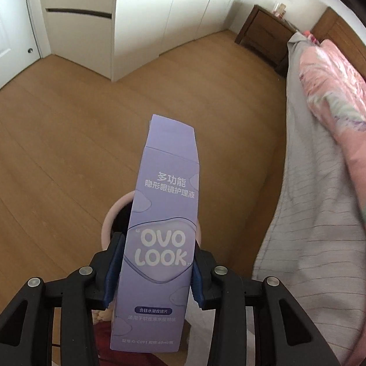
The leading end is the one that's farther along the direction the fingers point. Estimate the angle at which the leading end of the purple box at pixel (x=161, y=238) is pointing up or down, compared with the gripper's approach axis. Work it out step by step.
Ends: upper (x=177, y=117); lower (x=141, y=355)
Axis, lower to upper (right, down, forward): x=0.09, y=-0.92, z=0.37
Fingers: x=-0.17, y=-0.22, z=0.96
Result: up by 56 deg
